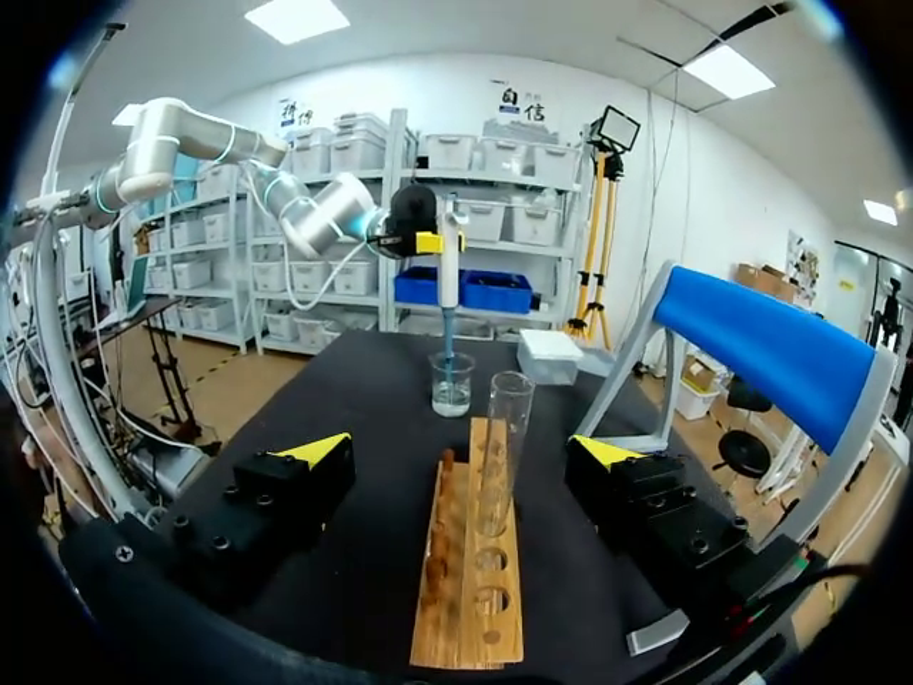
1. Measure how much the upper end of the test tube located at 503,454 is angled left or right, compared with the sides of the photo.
8° right
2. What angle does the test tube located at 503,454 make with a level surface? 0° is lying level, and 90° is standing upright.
88°
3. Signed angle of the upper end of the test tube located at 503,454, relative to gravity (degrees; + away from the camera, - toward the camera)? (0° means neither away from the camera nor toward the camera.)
-1
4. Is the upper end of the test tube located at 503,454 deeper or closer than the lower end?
Closer
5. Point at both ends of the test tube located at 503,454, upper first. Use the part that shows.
513,371 and 490,536
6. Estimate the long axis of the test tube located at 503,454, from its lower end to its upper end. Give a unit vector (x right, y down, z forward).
x=0.01, y=-0.93, z=-0.38
